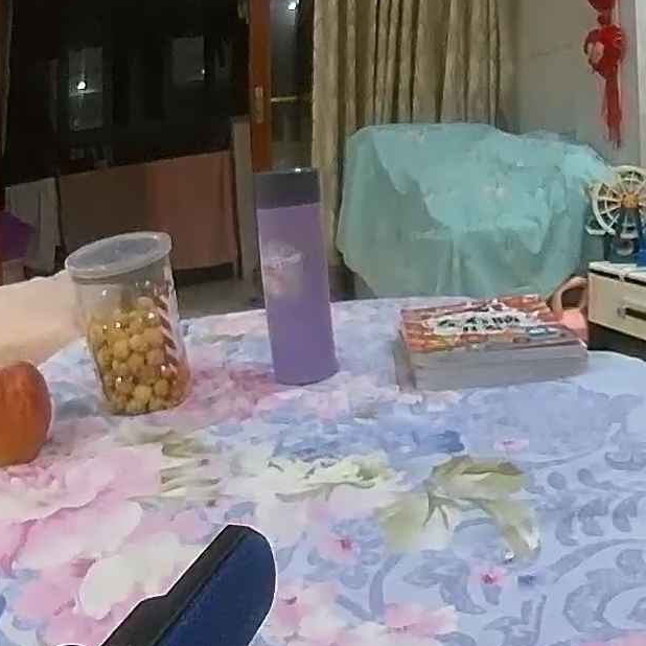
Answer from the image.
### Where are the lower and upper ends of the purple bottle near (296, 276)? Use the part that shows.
(309, 384) and (287, 169)

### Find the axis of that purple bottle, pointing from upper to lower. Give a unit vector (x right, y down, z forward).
[0.11, 0.97, 0.21]

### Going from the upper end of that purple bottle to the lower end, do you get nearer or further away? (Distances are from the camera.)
Further away.

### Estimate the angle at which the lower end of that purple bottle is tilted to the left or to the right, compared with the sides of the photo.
6° right.

